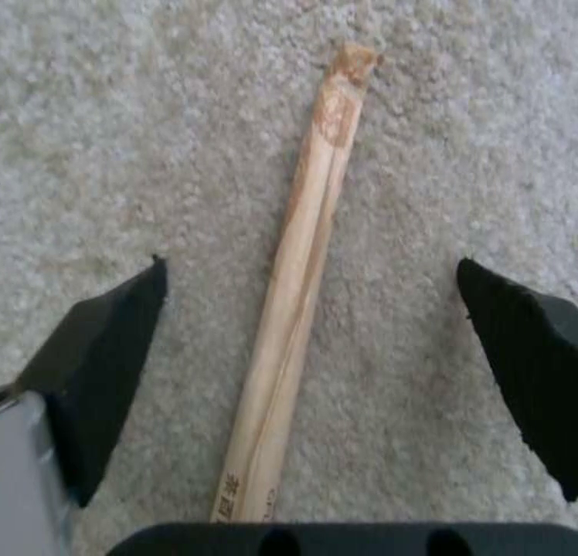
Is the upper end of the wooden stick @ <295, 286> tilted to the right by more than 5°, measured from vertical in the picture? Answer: Yes
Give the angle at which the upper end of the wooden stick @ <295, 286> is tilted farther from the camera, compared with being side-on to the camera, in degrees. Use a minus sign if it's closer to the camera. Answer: 12
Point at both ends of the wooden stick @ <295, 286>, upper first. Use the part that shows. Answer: <352, 42> and <237, 532>
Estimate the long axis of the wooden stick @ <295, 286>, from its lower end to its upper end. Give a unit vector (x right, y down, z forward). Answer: (0.30, -0.94, 0.17)
